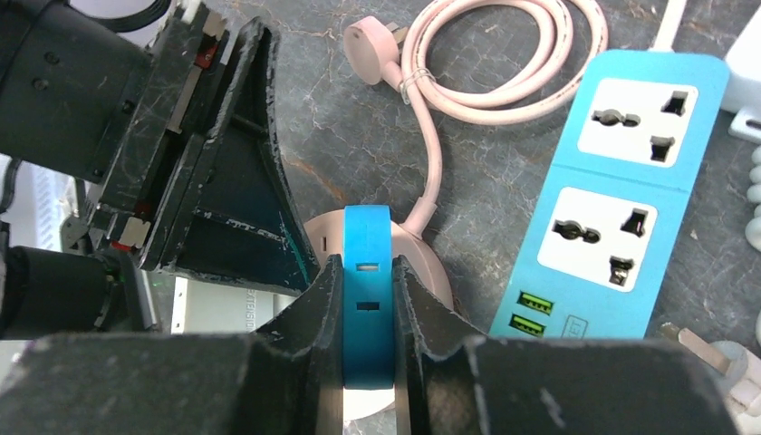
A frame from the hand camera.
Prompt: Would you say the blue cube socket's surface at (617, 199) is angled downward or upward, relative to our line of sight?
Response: up

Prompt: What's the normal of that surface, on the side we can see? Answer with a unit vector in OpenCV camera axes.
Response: x=-0.42, y=-0.27, z=-0.87

